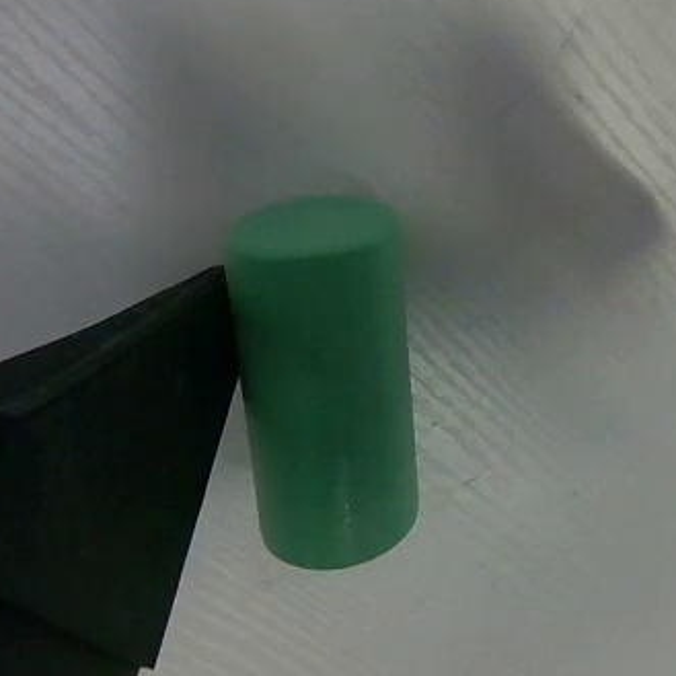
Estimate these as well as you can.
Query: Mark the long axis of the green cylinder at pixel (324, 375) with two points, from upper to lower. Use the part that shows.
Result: (308, 197) and (342, 568)
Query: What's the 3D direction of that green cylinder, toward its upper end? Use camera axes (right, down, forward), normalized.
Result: x=-0.09, y=-0.93, z=-0.36
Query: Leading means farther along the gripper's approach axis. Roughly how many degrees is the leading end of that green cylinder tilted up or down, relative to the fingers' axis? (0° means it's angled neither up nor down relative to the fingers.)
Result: 53° up
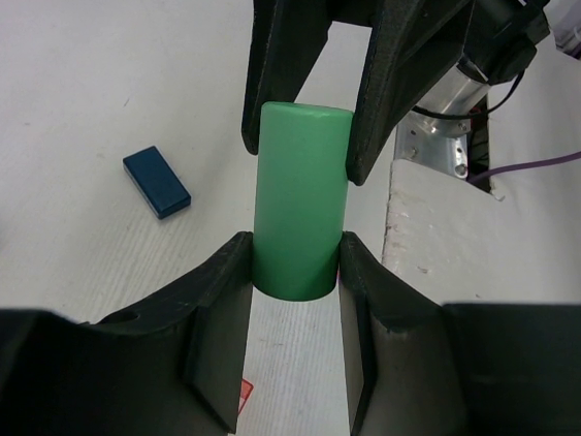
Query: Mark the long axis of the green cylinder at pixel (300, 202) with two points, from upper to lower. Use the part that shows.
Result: (309, 105) and (292, 300)
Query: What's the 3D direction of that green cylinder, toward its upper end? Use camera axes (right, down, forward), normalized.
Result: x=0.07, y=-0.94, z=-0.32
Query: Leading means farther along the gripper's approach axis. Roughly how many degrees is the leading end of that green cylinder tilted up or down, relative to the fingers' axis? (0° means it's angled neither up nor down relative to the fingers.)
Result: 57° up
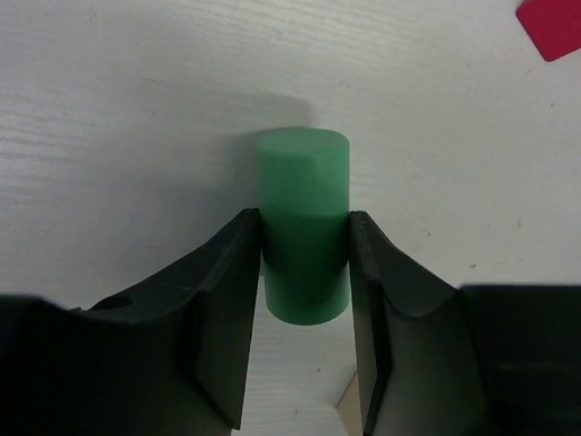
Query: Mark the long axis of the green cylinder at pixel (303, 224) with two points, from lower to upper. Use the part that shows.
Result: (307, 324) and (299, 128)
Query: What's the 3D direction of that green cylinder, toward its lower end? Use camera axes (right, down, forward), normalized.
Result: x=0.05, y=0.89, z=0.45
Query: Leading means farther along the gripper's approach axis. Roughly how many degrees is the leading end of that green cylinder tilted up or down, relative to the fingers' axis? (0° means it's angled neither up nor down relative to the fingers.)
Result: 62° up
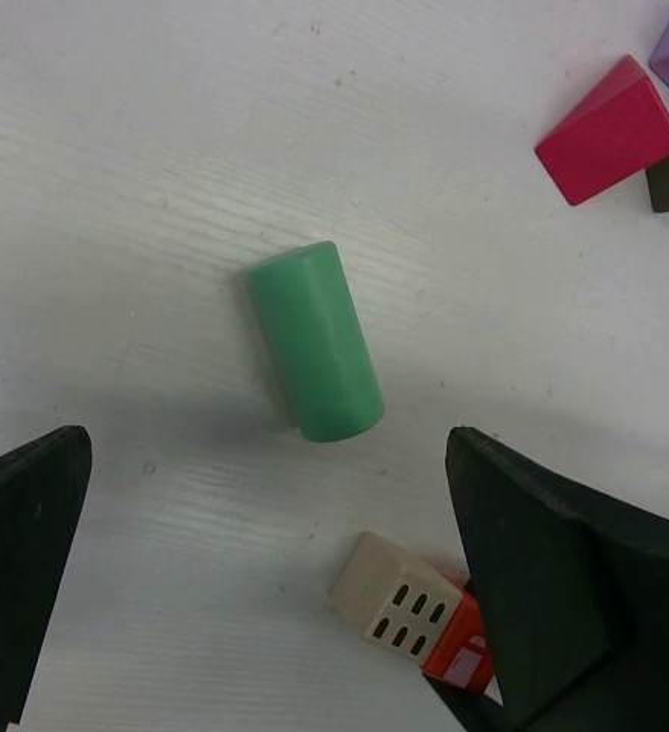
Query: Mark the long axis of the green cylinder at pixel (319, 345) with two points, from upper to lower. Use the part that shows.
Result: (289, 252) and (348, 437)
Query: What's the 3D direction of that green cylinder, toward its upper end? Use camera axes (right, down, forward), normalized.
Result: x=-0.29, y=-0.93, z=-0.23
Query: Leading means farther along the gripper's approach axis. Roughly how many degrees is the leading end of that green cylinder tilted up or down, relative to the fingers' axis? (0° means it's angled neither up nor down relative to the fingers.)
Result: 55° up
